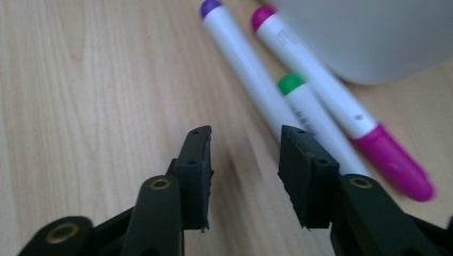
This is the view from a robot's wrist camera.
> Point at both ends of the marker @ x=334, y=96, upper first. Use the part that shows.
x=256, y=11 and x=428, y=199
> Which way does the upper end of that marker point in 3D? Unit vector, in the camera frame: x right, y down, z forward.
[-0.65, -0.75, 0.06]
